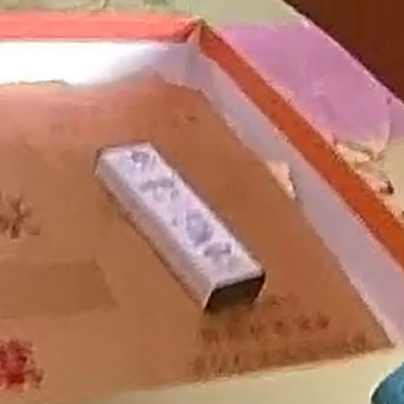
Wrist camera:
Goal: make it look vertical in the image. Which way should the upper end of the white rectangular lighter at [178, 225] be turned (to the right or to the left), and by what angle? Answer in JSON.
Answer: {"turn": "right", "degrees": 40}
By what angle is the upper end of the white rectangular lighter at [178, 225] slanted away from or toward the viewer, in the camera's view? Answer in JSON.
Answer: {"direction": "away", "degrees": 33}
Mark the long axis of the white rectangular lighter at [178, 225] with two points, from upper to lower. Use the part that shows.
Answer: [109, 144] and [245, 307]
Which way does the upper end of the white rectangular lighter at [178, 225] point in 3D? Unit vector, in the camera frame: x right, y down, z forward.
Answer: [-0.57, -0.62, 0.54]
